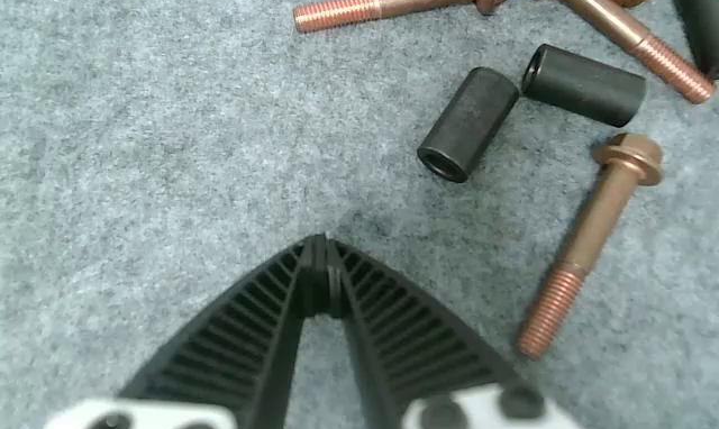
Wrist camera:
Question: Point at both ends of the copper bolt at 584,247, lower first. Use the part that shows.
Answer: 526,356 and 642,135

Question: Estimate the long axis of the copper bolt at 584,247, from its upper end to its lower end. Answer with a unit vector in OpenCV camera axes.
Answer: x=-0.53, y=0.84, z=-0.11

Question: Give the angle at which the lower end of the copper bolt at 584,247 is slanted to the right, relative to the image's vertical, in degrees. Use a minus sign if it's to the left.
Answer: -28

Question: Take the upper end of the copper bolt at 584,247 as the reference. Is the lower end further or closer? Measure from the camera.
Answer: closer

